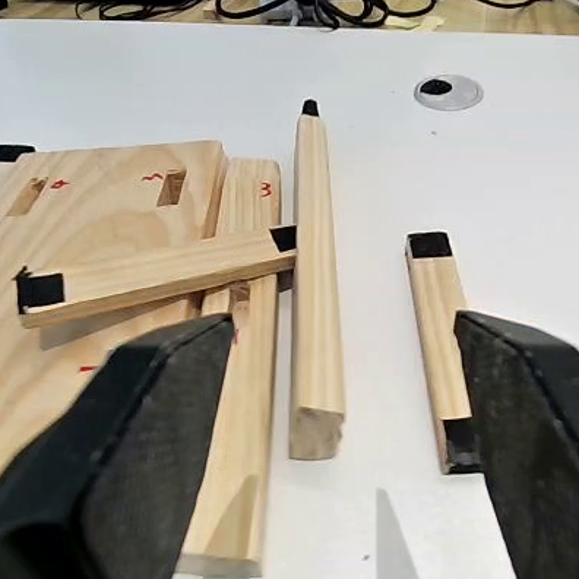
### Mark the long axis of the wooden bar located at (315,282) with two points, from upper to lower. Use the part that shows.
(310,101) and (321,458)

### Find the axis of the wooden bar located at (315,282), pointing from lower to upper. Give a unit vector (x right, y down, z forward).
x=0.02, y=-0.75, z=0.66

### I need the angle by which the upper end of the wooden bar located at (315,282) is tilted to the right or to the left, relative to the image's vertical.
2 deg to the left.

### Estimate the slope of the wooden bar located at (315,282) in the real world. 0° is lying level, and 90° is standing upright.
1 deg.

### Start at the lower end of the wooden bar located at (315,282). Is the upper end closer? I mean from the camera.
No.

